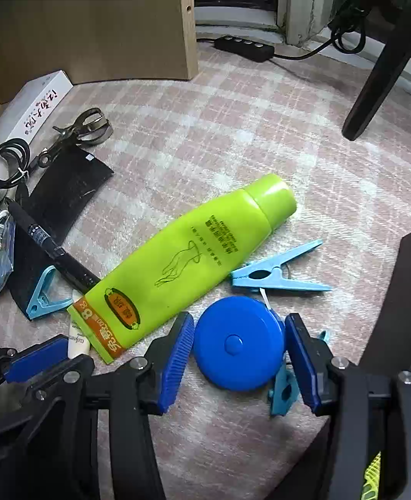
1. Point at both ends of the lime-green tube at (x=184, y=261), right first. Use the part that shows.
(x=286, y=184) and (x=88, y=341)
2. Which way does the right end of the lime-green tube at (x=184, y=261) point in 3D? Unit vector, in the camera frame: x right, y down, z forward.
(0.79, -0.61, -0.11)
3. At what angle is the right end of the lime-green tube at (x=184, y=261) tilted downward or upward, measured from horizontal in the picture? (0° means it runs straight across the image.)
Up by 38°
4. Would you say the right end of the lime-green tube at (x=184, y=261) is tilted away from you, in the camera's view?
No
